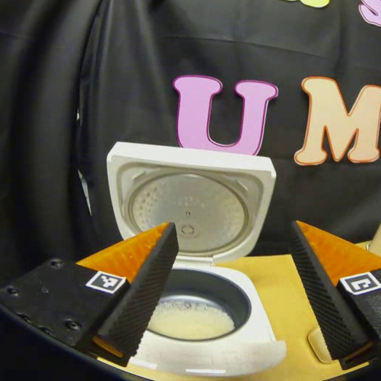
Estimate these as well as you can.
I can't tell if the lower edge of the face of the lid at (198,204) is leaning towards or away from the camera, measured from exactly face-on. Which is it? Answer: away from the camera
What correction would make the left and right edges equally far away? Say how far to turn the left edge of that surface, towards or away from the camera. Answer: turn it towards the camera by 5°
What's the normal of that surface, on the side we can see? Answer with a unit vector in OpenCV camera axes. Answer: [-0.10, 0.59, -0.80]
